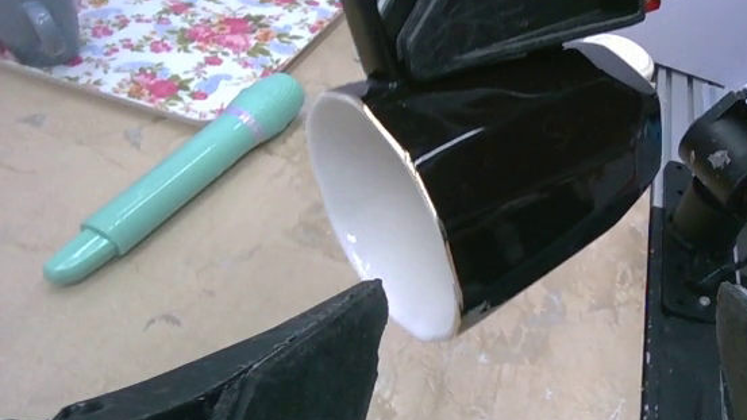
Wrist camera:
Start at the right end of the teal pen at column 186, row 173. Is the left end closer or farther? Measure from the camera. Closer.
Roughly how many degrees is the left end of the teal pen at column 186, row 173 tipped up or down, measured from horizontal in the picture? 39° down.
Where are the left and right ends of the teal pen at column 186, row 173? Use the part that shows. column 51, row 282 and column 297, row 82
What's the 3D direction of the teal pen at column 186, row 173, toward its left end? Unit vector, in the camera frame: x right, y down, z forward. (-0.53, 0.67, -0.52)
